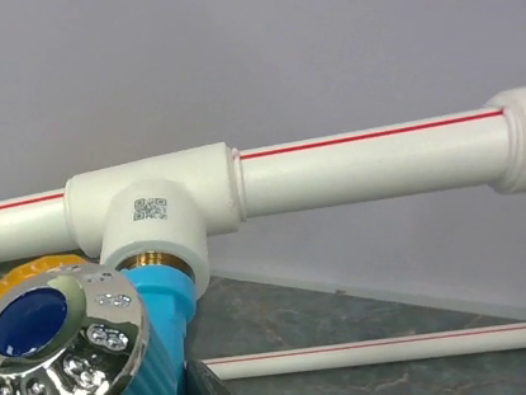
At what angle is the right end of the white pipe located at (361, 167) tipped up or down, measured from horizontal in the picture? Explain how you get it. Ends: right (508, 142); left (243, 188)
Result: up by 10°
